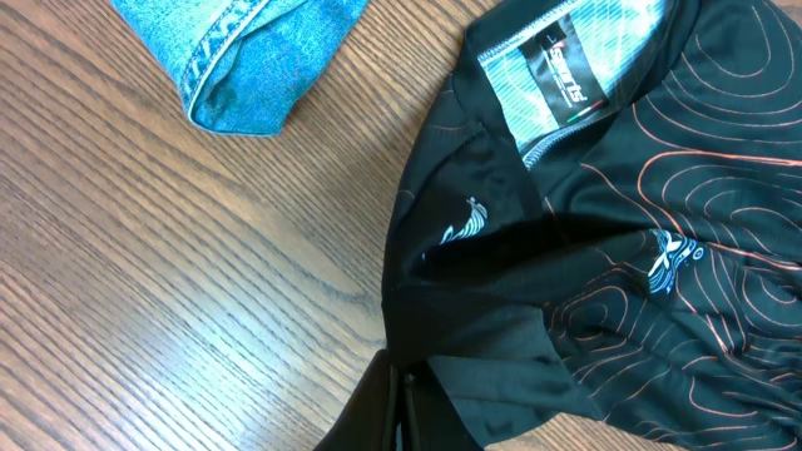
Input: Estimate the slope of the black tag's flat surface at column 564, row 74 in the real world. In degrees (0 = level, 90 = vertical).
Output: 2°.
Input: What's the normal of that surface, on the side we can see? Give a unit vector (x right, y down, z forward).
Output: [0.02, 0.15, -0.99]
